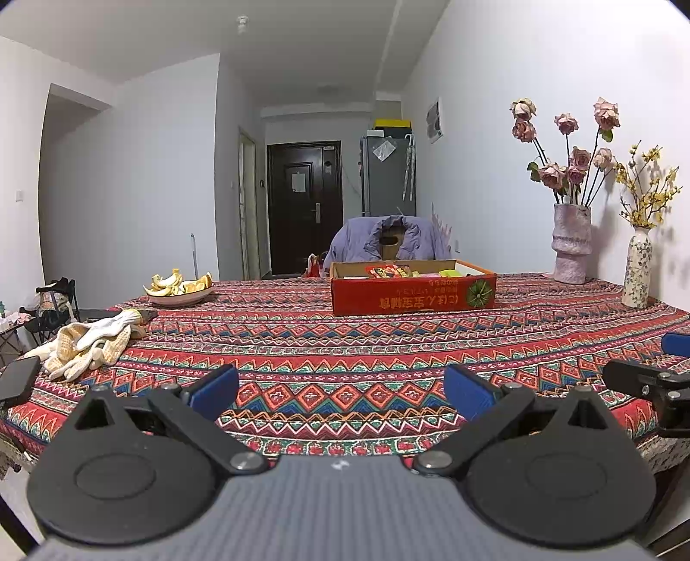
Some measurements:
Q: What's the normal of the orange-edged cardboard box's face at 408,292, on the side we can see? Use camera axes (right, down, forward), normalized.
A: [0.02, 0.24, -0.97]
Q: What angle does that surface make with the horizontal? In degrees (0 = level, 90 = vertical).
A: 87°
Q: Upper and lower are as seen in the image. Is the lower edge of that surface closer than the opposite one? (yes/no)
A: no
